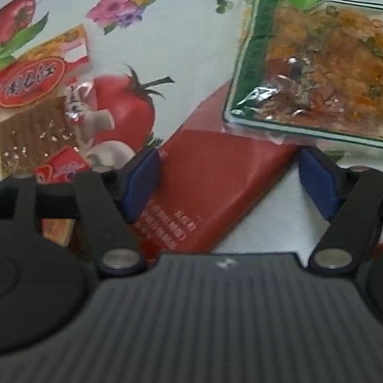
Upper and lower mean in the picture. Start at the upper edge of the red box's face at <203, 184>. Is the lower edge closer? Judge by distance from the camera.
yes
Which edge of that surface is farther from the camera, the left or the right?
left
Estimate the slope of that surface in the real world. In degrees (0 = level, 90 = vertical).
5 degrees
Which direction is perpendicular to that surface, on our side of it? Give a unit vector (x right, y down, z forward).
(-0.23, -0.24, -0.94)
